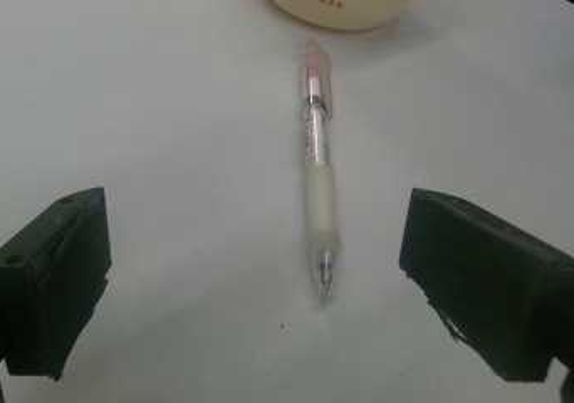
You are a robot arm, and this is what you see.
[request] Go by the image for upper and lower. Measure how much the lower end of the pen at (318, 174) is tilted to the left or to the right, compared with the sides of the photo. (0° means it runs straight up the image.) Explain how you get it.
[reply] Ends: lower (323, 303); upper (313, 40)
Result: Right by 2°
